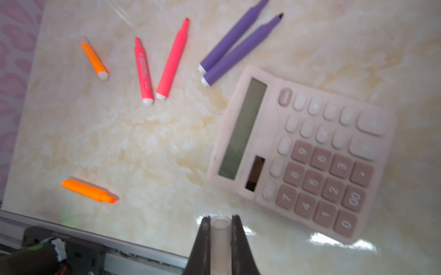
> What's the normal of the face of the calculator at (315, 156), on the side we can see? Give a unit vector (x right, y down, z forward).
(-0.20, -0.11, -0.97)
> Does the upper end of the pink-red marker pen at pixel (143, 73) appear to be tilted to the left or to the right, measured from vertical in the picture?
left
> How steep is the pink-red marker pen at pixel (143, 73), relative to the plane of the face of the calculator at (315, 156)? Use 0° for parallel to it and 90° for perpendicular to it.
5 degrees
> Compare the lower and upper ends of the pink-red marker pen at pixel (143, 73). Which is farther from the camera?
upper
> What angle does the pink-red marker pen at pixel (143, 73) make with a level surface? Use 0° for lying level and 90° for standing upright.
1 degree
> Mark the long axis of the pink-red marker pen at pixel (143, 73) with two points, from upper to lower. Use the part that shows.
(137, 37) and (148, 105)
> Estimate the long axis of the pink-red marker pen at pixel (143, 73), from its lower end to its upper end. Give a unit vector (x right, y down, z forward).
(-0.28, -0.93, 0.26)
